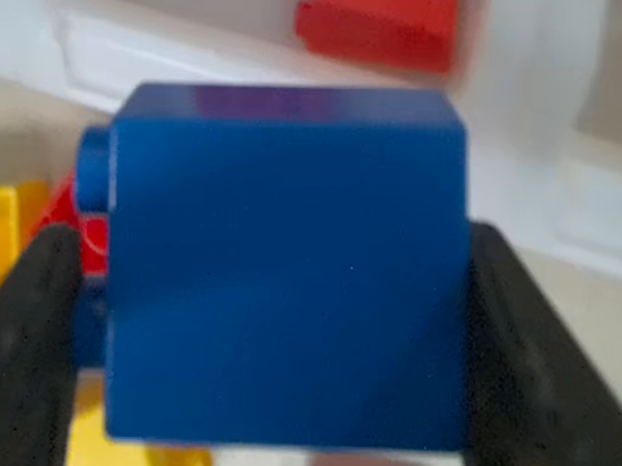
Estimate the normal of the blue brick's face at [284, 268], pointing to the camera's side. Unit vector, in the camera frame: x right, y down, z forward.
[0.02, 0.41, -0.91]
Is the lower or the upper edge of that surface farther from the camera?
the lower edge
